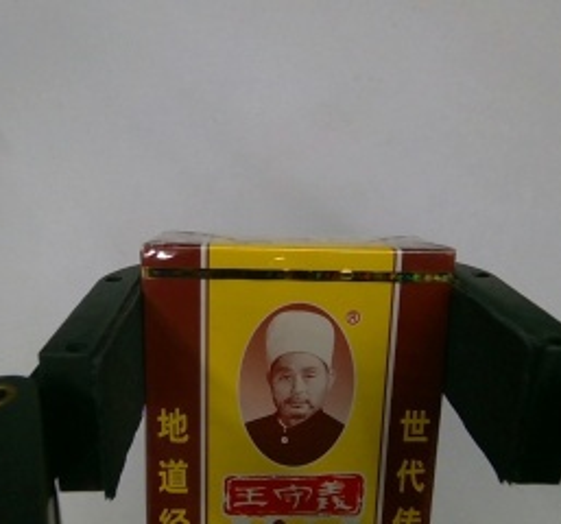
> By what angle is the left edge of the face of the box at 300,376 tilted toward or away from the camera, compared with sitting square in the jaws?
0 degrees
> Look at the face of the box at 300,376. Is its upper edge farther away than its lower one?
No
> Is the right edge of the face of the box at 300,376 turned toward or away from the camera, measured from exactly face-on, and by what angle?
7 degrees away
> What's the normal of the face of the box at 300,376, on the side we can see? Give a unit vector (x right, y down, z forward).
[0.07, 0.15, -0.99]
